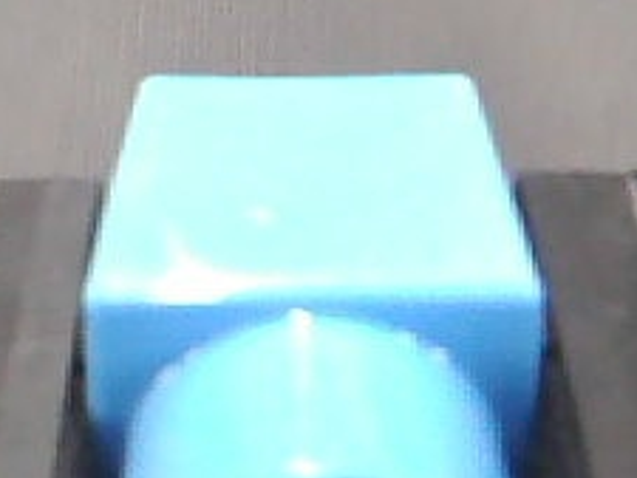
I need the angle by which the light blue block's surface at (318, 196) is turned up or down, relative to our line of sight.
up by 56°
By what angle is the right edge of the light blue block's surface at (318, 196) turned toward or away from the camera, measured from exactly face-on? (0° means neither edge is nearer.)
away by 1°
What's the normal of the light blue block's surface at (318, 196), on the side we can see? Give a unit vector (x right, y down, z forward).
(0.01, -0.81, -0.59)
